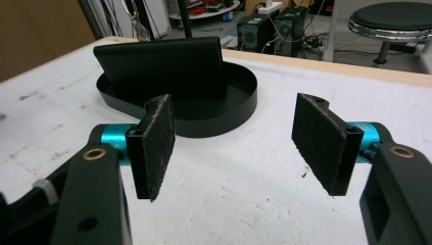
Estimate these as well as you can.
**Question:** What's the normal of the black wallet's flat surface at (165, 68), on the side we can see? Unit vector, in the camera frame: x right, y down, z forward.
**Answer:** (-0.16, 0.67, -0.72)

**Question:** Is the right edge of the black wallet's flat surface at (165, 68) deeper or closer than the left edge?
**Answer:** closer

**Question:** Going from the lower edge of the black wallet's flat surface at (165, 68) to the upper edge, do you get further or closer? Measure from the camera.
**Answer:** closer

